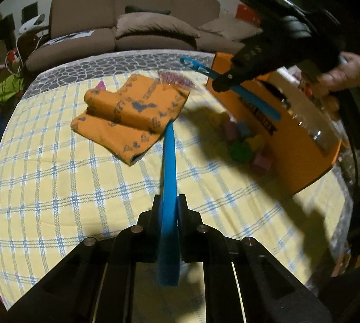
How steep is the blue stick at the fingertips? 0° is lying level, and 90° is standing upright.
17 degrees
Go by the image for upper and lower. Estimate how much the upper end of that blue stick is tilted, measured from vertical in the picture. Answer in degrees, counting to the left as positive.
1
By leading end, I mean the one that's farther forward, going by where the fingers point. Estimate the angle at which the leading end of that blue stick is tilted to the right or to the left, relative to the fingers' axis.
0 degrees
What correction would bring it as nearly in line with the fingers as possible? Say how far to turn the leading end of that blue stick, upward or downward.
turn it 23 degrees down
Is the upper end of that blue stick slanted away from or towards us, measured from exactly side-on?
away
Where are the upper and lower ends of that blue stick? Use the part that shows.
(x=169, y=122) and (x=170, y=286)
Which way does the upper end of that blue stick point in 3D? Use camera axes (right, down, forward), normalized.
x=-0.06, y=-0.63, z=0.78
